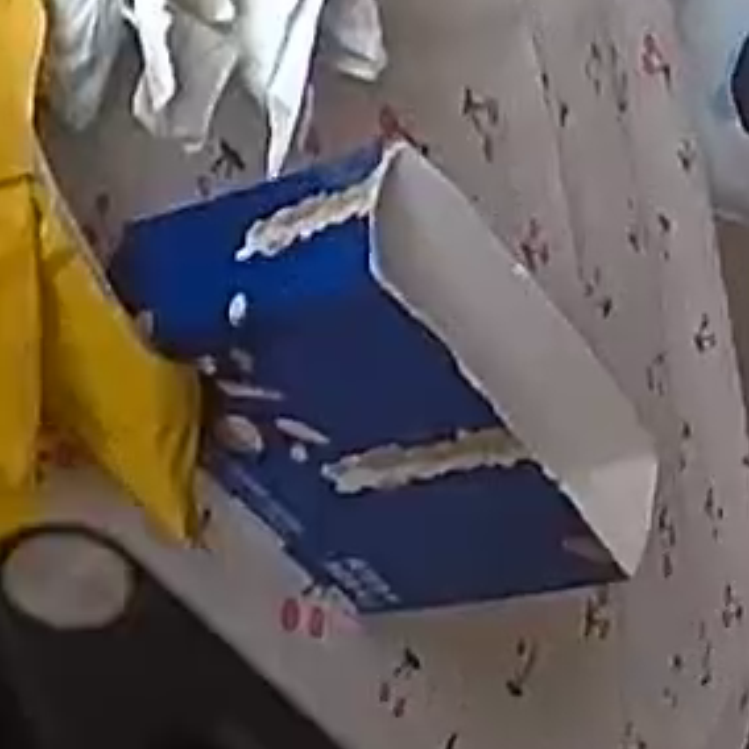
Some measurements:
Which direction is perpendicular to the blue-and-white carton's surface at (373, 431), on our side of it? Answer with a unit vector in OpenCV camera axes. [-0.23, 0.84, -0.49]
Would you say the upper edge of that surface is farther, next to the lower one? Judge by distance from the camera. No
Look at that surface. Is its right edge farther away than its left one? No
